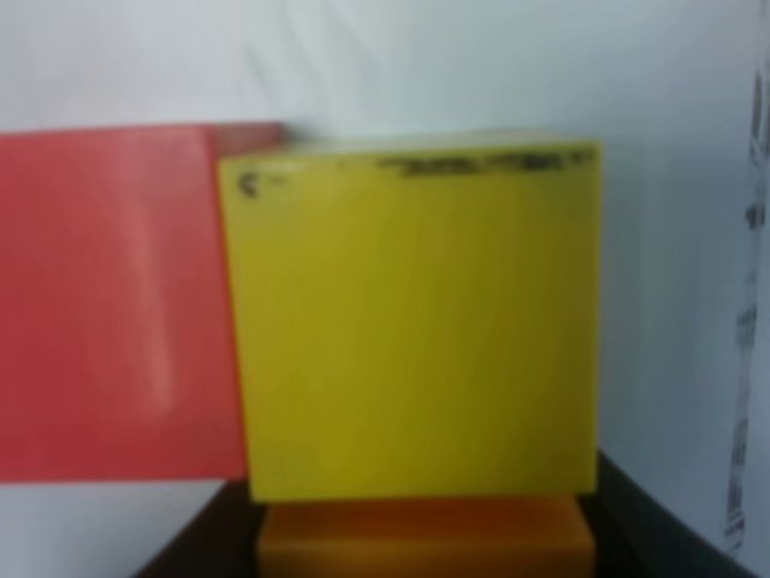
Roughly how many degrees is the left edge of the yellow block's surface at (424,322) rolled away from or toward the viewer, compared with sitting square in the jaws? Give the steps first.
Normal (right, down, forward): [-0.01, 0.25, -0.97]
Line between the fingertips: [1.00, 0.01, 0.03]
Result: Away by 2°
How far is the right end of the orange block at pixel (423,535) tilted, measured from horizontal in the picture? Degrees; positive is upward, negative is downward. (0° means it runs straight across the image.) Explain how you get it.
Ends: right (592,532); left (258,539)
Result: 1
